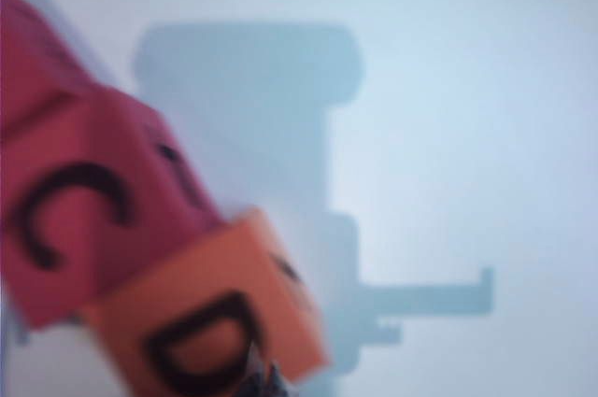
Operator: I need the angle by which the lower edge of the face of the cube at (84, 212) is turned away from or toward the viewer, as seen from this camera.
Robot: Away by 2°.
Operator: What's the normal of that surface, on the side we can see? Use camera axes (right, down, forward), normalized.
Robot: [0.05, 0.00, -1.00]
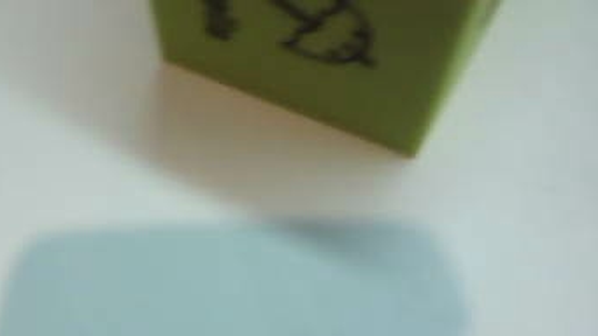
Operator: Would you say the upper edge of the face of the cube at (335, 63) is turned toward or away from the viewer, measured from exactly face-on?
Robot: Toward.
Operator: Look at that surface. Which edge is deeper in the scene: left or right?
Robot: Left.
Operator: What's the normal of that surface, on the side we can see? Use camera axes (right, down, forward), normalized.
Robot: [-0.44, 0.82, -0.37]
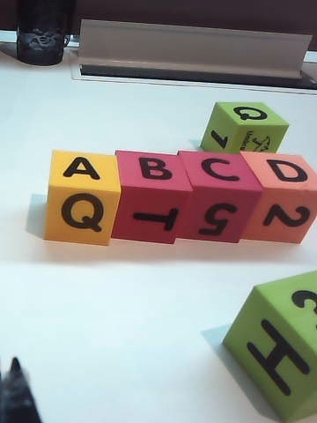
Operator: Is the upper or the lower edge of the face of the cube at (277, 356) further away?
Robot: Lower.
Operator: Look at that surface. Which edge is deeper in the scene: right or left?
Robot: Left.
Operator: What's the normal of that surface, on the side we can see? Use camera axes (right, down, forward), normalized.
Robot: [-0.83, 0.15, -0.53]
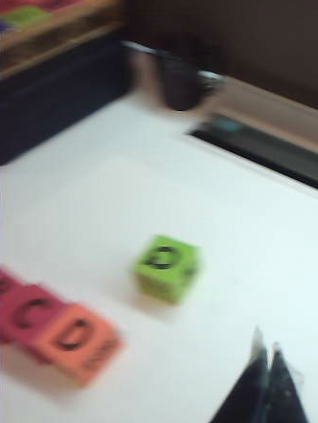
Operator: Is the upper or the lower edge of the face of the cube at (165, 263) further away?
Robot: Upper.
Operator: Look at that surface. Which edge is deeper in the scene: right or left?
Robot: Left.
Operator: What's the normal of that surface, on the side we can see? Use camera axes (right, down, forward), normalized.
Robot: [-0.18, -0.62, -0.76]
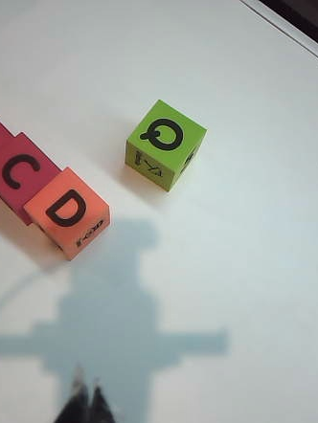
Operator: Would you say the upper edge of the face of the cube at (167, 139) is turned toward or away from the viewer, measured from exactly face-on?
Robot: Away.
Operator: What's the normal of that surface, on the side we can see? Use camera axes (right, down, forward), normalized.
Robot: [0.09, -0.29, -0.95]
